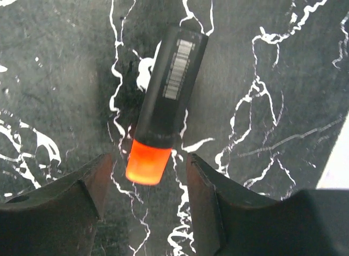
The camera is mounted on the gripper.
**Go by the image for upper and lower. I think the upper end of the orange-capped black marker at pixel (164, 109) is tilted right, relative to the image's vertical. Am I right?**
Yes

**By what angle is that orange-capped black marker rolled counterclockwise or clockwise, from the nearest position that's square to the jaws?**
16° clockwise

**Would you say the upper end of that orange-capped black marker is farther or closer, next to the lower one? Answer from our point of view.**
Closer

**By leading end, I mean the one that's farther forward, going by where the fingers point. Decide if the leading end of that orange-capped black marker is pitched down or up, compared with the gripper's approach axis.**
Up

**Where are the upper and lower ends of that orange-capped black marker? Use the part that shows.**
(187, 29) and (141, 184)

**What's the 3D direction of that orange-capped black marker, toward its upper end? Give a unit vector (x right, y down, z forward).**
(0.29, -0.87, -0.40)

